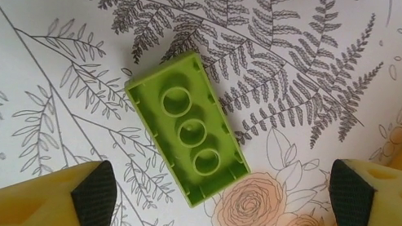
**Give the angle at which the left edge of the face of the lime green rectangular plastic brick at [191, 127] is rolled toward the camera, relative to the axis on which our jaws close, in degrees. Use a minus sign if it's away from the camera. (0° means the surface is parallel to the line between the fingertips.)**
18

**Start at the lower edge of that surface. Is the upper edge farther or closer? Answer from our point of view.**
closer

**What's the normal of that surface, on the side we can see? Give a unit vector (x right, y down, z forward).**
(0.26, 0.34, -0.90)

